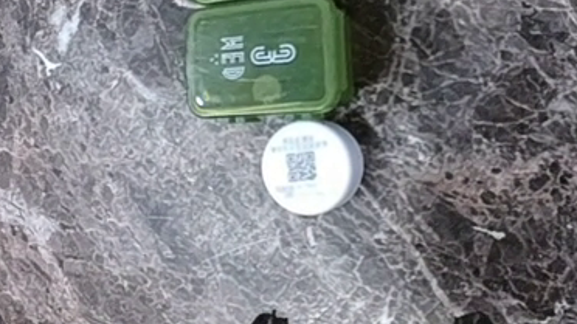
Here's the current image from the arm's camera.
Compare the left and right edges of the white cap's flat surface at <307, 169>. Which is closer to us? right
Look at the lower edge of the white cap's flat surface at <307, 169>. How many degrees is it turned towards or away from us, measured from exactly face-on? away by 4°
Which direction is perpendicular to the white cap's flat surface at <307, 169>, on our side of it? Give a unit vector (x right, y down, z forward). [-0.37, 0.05, -0.93]
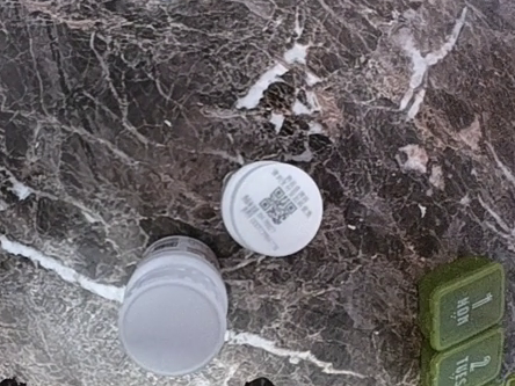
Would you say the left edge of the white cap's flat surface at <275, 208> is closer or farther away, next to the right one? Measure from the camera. closer
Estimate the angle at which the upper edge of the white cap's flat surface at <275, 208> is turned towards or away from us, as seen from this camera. towards by 3°
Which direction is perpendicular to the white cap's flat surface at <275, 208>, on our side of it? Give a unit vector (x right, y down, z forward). [0.13, 0.01, -0.99]
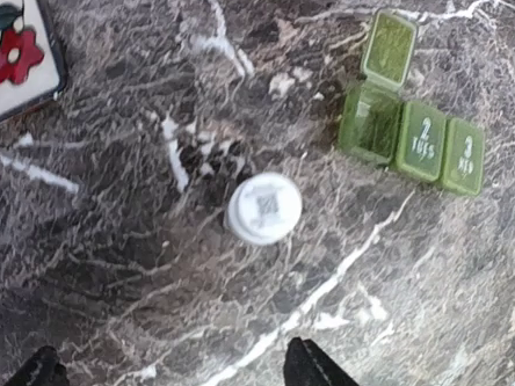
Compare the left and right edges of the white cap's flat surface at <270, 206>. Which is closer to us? left
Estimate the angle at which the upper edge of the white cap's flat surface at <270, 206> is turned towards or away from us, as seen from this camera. away by 6°
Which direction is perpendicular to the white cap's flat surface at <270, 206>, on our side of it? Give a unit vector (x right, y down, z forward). [0.16, -0.14, -0.98]
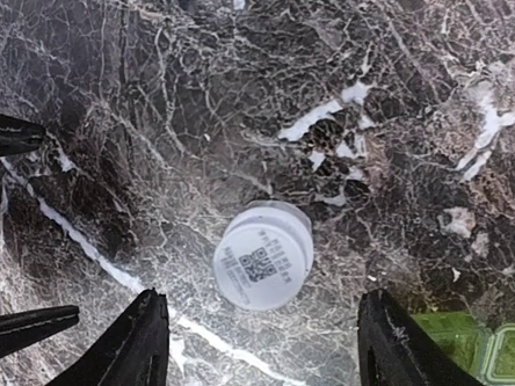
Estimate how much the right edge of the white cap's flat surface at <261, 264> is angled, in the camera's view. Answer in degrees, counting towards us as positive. 7
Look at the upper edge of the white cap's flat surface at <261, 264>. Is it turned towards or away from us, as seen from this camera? towards
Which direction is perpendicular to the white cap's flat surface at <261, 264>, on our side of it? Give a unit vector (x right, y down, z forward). [-0.12, 0.08, -0.99]
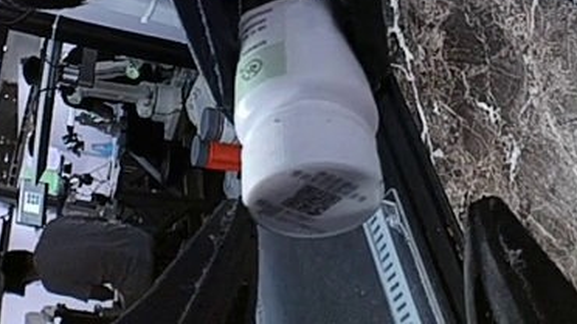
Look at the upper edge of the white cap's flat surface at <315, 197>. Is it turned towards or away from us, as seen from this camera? towards
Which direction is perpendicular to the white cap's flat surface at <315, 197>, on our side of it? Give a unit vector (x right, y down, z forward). [0.07, 0.76, -0.64]
